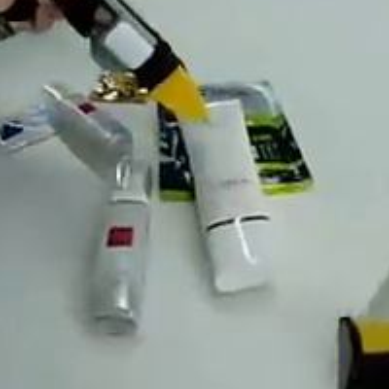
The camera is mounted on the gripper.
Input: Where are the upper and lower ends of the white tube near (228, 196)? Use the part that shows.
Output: (210, 103) and (244, 290)
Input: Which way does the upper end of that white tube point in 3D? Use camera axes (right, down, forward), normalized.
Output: [-0.07, -0.69, 0.72]
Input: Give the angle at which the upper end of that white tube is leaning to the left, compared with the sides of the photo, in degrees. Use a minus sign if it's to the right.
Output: 10
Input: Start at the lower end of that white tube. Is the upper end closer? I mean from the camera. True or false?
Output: false
